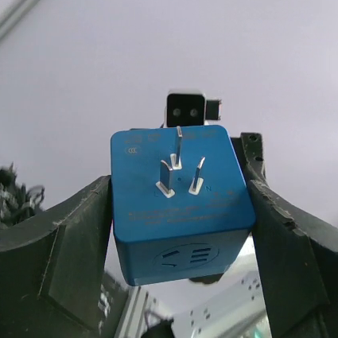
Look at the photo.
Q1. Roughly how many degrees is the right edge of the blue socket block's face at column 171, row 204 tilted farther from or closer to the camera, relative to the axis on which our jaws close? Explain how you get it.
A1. Normal (right, down, forward): [0.05, -0.57, -0.82]
Line between the fingertips: [1.00, 0.01, -0.05]
Result: farther by 5°

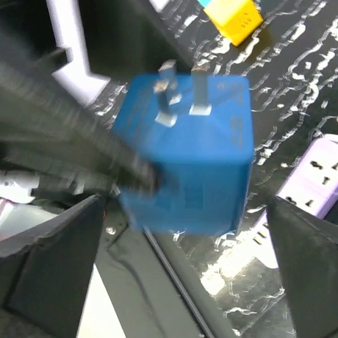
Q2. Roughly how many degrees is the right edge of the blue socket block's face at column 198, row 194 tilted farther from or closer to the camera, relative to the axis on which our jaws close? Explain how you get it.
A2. Normal (right, down, forward): [-0.12, 0.73, -0.67]
Line between the fingertips: [1.00, -0.01, -0.07]
Result: closer by 4°

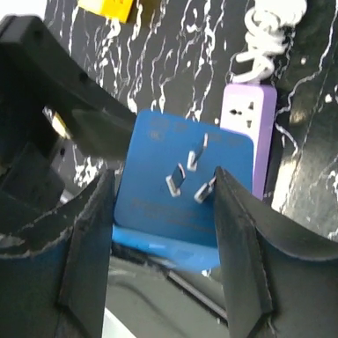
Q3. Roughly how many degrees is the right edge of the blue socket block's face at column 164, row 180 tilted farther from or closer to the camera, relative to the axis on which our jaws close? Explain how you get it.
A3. Normal (right, down, forward): [0.19, -0.43, -0.88]
Line between the fingertips: [1.00, -0.01, 0.00]
Result: farther by 11°

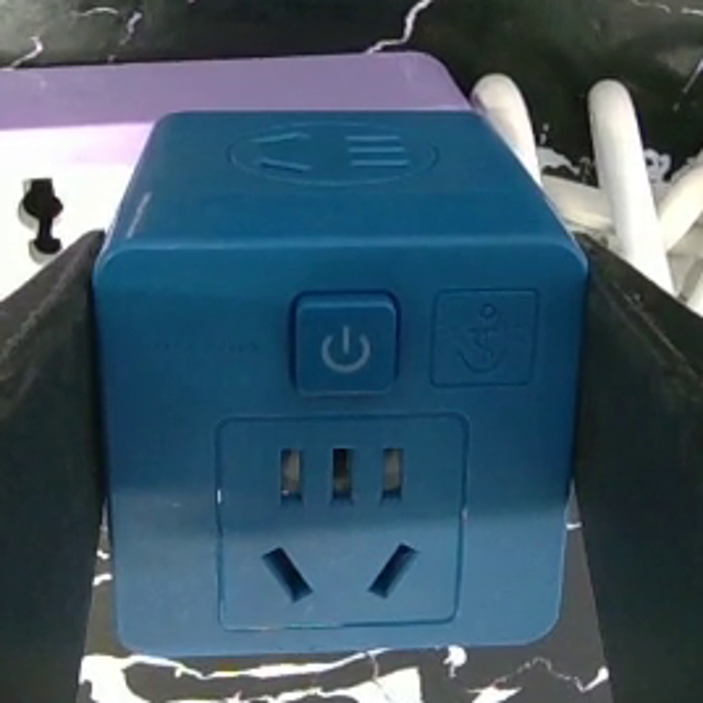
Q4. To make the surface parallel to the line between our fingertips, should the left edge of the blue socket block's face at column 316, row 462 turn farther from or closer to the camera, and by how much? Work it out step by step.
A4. Normal (right, down, forward): [0.09, 0.41, -0.91]
Line between the fingertips: [1.00, -0.01, -0.01]
Result: turn it farther from the camera by 5°

